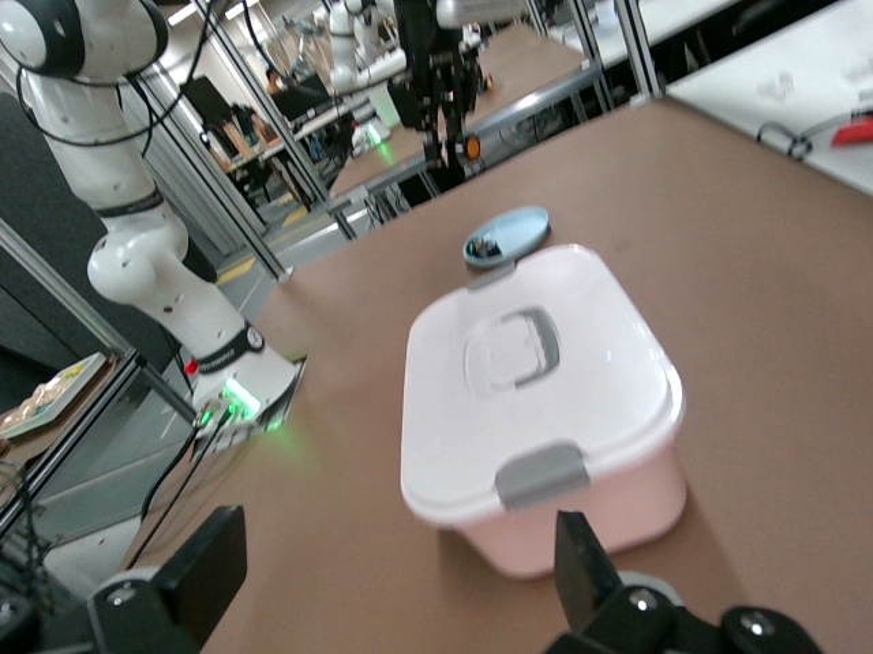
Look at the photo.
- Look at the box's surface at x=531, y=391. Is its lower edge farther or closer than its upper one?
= Closer.
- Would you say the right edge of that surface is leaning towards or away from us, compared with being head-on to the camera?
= Towards.
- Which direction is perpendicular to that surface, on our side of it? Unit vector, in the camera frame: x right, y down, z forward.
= [-0.45, -0.76, -0.47]
